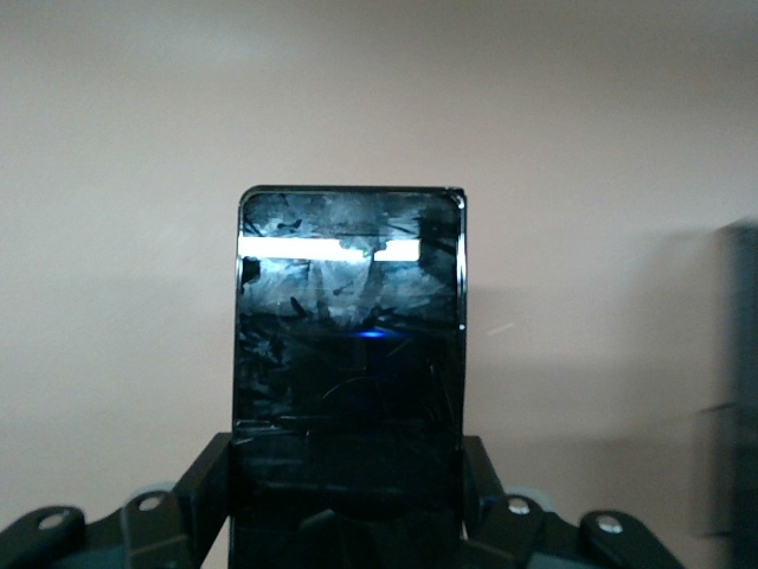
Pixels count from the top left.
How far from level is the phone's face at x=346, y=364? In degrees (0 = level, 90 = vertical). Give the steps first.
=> Normal (right, down, forward): (-0.07, -0.05, -1.00)
Up: (0.05, -0.06, -1.00)
Result: 7°.
